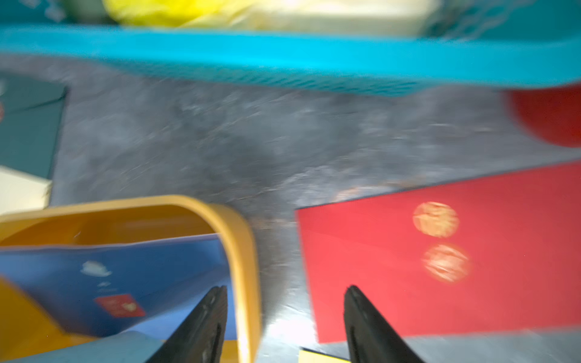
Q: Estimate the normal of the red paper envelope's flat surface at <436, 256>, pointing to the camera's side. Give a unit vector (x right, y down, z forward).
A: x=-0.16, y=-0.01, z=-0.99
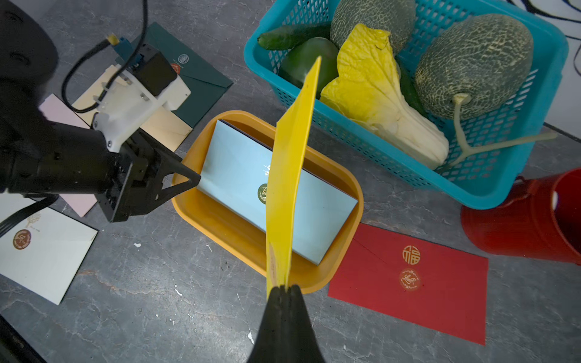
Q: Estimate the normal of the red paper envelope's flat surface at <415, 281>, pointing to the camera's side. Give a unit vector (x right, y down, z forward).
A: x=-0.01, y=-0.21, z=-0.98
